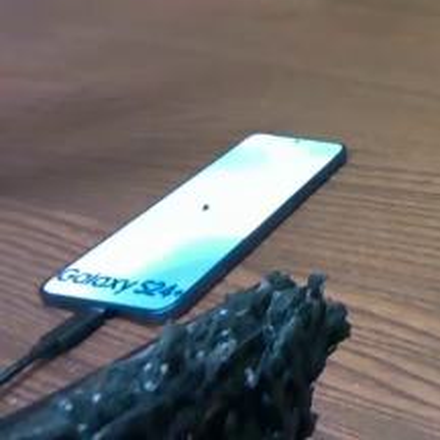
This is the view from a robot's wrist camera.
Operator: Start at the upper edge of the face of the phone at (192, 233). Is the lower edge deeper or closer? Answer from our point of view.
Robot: Closer.
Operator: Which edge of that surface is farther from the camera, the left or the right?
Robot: The left edge.
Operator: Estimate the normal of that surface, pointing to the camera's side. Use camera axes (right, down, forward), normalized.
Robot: [-0.26, -0.80, -0.54]
